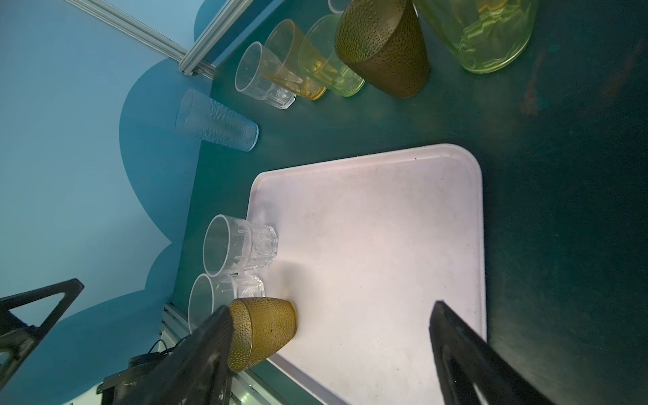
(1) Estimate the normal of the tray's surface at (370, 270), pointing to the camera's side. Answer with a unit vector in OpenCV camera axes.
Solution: (-0.66, -0.15, -0.73)
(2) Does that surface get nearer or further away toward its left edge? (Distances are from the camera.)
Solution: further away
